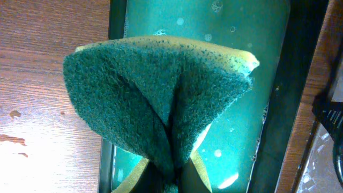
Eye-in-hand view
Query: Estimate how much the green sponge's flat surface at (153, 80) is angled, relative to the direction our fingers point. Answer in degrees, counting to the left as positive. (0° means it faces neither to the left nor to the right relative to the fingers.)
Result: 0
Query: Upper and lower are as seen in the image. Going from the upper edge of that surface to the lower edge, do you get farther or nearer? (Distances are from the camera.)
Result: farther
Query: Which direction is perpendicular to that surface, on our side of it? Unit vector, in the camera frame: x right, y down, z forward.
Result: [0.00, 0.28, -0.96]
